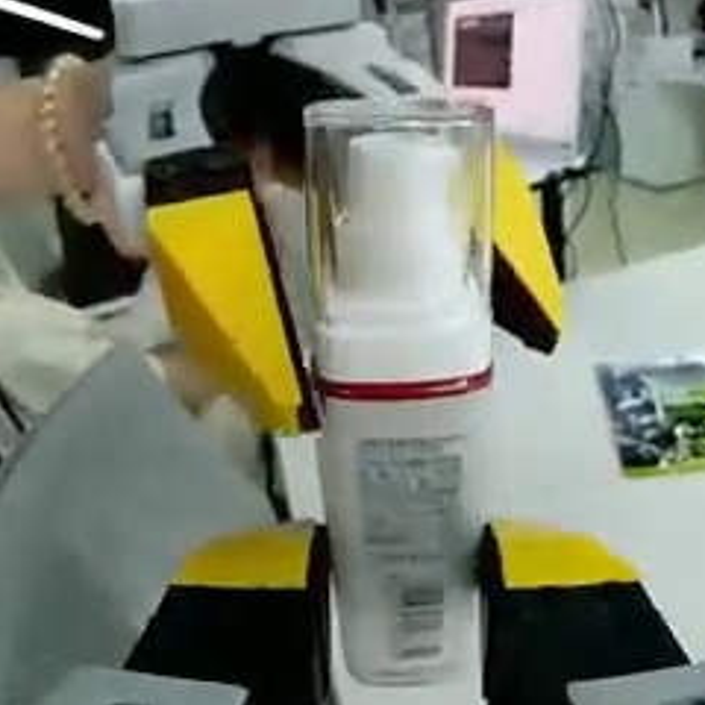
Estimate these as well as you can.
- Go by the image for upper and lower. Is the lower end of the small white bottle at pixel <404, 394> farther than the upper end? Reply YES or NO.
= YES
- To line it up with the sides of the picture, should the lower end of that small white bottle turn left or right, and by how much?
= 0°.
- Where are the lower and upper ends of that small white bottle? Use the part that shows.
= <406, 683> and <402, 102>
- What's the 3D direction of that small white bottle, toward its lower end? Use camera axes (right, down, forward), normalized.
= x=0.03, y=0.94, z=0.35
